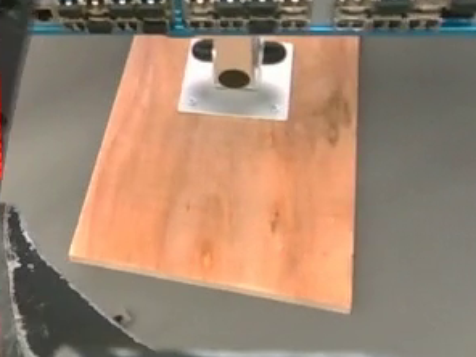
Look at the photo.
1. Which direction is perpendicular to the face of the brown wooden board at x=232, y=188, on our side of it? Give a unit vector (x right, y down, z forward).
(0.04, -0.55, -0.83)
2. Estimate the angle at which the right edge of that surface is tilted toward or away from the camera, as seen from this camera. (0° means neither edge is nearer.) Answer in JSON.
{"direction": "away", "degrees": 3}
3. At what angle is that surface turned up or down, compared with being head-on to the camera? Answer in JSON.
{"direction": "up", "degrees": 32}
